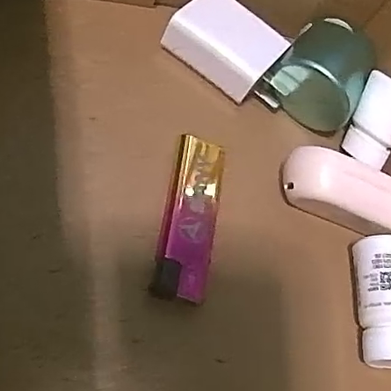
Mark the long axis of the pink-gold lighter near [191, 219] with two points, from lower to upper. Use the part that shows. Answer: [177, 301] and [201, 136]
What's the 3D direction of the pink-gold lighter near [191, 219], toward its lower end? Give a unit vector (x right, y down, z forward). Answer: [-0.15, 0.84, -0.52]
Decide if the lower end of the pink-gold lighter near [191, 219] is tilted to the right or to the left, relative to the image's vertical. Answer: Left
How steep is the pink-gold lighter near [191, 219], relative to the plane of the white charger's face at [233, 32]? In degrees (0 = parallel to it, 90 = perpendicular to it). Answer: 4 degrees
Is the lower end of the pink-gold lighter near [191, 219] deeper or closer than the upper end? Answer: Closer
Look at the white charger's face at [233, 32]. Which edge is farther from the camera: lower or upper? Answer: Upper
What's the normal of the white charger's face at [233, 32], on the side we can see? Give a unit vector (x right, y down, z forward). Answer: [0.34, -0.39, -0.86]
